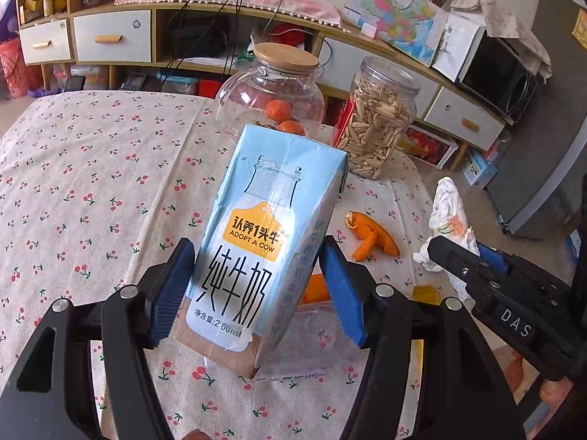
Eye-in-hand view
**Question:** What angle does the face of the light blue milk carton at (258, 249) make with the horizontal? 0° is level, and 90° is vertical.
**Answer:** 37 deg

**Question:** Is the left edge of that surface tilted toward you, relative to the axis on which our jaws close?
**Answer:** No

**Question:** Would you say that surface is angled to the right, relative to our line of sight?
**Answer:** No

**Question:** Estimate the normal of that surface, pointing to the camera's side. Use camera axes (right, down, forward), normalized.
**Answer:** x=-0.12, y=-0.09, z=-0.99

